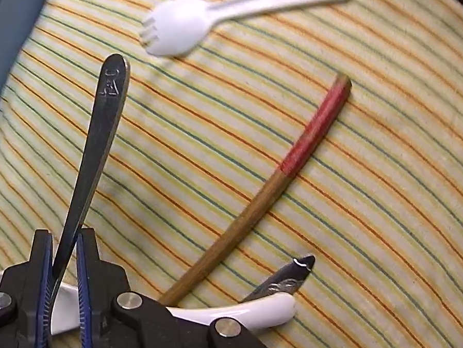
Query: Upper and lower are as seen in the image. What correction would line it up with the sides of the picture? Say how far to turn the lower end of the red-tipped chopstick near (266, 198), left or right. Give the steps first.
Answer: Ends: lower (163, 304); upper (347, 76)
Result: Turn it 39° right.
